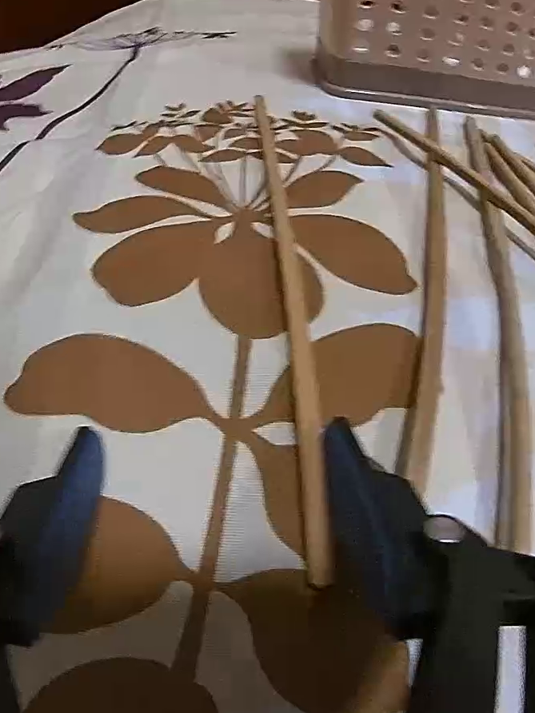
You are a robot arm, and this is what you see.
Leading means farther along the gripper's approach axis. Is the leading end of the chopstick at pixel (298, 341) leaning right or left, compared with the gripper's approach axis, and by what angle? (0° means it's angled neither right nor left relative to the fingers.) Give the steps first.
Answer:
Ends: upper (260, 95); lower (320, 588)
Axis, lower to upper (right, down, forward): x=-0.06, y=-0.81, z=0.58
Fingers: x=-0.12, y=-0.35, z=0.93
Result: Right by 1°
